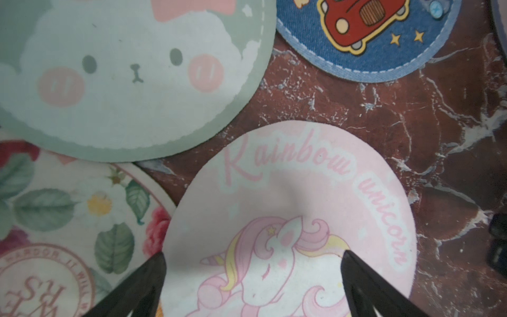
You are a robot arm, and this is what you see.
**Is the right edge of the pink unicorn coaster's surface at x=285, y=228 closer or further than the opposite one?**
further

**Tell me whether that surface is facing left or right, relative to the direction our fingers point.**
right

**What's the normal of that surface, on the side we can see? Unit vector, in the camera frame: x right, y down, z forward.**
[0.17, 0.01, -0.99]

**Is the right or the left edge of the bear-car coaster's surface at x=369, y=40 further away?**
the right edge

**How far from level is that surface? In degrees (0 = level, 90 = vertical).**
1°

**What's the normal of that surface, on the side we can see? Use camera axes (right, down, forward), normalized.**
[0.17, 0.02, -0.99]

